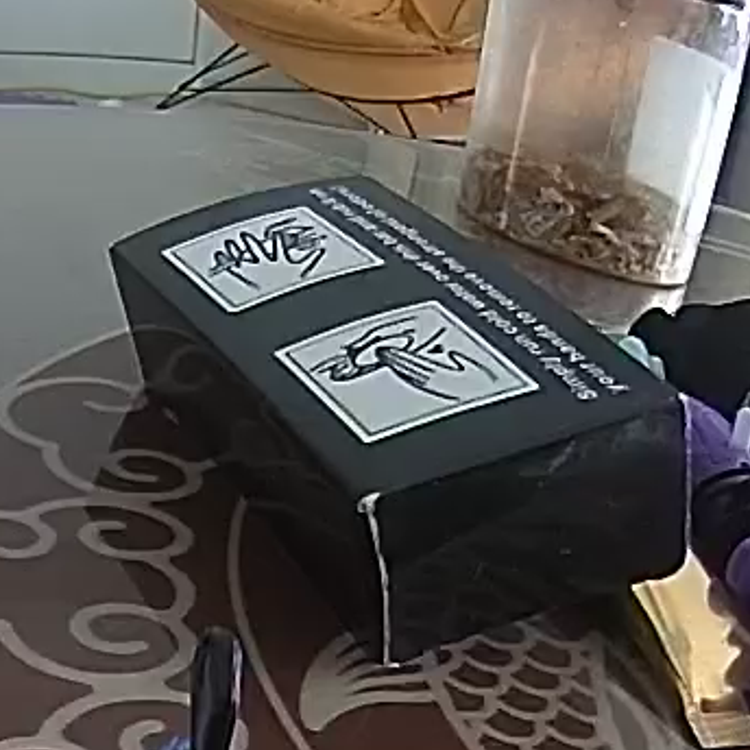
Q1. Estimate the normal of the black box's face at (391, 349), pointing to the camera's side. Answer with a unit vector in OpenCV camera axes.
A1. [-0.09, -0.84, -0.54]

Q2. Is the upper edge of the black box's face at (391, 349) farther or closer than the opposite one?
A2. farther

